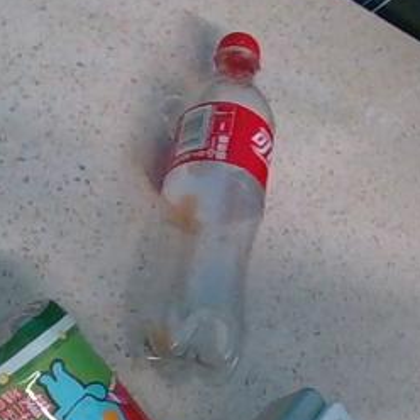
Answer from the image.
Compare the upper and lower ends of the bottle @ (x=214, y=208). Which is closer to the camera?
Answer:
Lower
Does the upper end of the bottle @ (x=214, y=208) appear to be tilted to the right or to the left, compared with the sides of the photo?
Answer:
Right
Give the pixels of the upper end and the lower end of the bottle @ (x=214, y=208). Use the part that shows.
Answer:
(x=244, y=33) and (x=186, y=370)
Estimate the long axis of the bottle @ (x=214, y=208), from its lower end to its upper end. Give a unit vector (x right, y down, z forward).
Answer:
[0.15, -0.83, 0.53]
